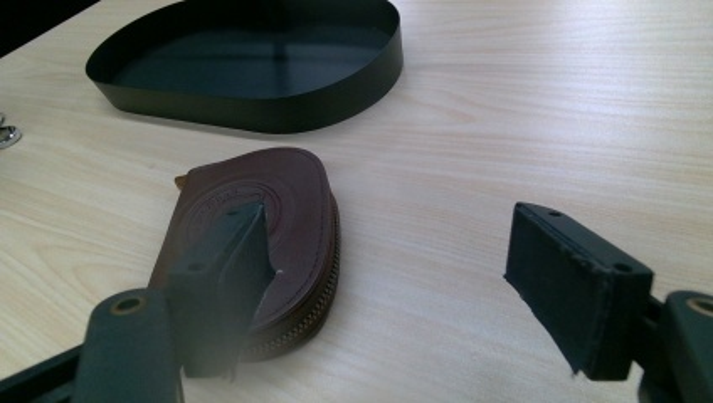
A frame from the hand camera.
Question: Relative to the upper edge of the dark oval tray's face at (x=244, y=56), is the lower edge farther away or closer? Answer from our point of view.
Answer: closer

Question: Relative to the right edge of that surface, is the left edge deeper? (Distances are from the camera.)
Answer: yes

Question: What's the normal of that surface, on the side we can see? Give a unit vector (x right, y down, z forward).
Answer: [-0.20, -0.61, -0.76]

